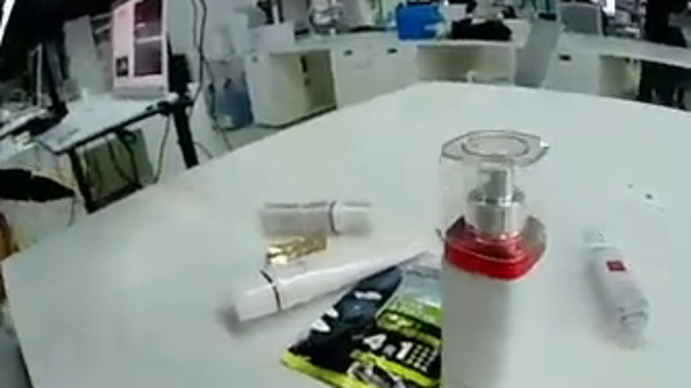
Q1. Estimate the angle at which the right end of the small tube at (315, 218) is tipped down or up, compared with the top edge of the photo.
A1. Up by 2 deg.

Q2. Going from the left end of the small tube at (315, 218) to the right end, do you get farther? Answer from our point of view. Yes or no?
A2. No.

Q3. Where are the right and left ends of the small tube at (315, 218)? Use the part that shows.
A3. (370, 217) and (260, 220)

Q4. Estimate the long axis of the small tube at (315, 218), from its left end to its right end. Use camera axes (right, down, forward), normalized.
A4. x=0.98, y=-0.05, z=-0.21

